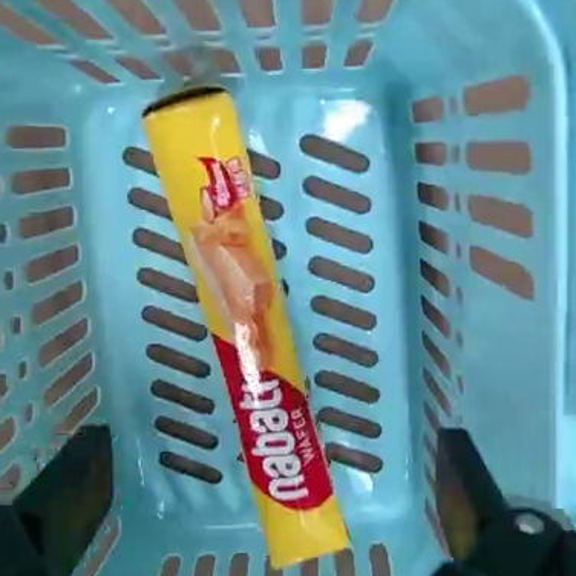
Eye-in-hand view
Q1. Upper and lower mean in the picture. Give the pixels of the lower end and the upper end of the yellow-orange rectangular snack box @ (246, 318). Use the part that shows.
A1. (313, 558) and (183, 91)

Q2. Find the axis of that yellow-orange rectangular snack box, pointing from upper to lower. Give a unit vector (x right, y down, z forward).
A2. (0.25, 0.94, 0.22)

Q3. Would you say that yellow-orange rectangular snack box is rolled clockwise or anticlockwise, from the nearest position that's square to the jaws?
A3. Anticlockwise

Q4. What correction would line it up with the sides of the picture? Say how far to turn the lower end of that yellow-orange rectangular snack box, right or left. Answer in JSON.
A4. {"turn": "left", "degrees": 16}

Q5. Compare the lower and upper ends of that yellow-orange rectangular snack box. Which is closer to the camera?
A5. Upper

